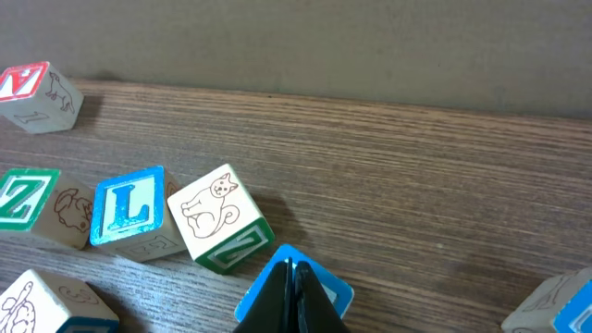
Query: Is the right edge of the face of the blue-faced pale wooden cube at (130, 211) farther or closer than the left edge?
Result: closer
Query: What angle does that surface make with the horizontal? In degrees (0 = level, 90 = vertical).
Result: 0°
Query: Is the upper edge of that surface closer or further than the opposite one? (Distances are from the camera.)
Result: further
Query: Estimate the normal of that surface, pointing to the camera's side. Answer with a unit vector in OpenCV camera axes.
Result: [-0.10, -0.52, -0.85]
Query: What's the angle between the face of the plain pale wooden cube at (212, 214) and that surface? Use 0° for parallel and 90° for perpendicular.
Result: 4°
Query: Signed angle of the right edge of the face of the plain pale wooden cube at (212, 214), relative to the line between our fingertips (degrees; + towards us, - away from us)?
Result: 9
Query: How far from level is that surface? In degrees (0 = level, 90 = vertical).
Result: 4°
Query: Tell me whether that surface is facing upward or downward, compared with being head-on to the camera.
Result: up
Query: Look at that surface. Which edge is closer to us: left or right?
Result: right
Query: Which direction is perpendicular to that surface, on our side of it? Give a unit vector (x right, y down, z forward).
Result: [-0.16, -0.50, -0.85]
